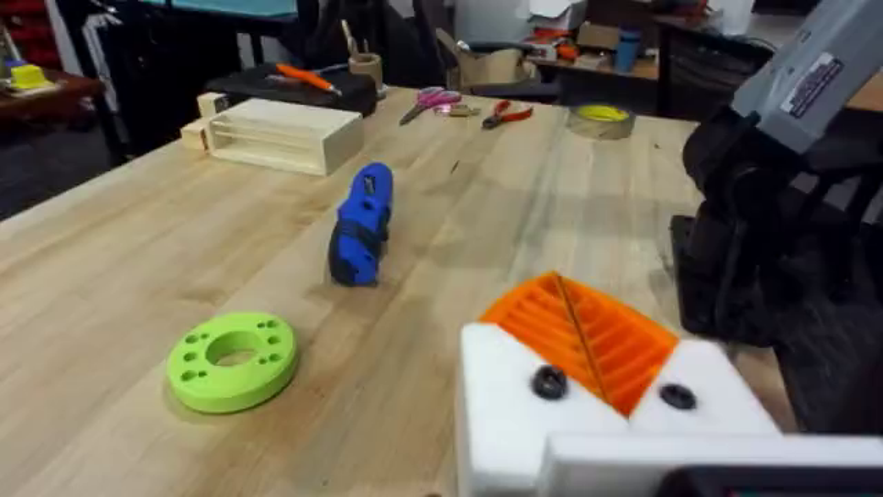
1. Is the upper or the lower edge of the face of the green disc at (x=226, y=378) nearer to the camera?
Lower
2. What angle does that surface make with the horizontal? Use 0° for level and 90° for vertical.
0°
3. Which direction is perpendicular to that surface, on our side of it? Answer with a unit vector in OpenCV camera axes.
[0.03, -0.84, -0.55]
